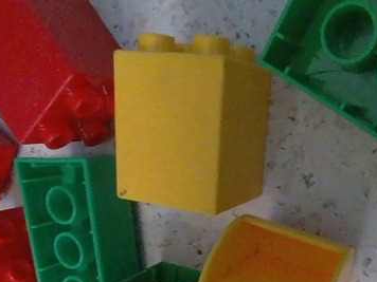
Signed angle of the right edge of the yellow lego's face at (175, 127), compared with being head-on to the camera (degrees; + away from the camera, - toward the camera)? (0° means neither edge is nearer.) -32
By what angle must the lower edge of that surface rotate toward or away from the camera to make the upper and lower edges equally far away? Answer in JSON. {"turn": "toward", "degrees": 1}
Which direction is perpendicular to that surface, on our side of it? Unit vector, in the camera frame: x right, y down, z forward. [-0.51, 0.04, -0.86]
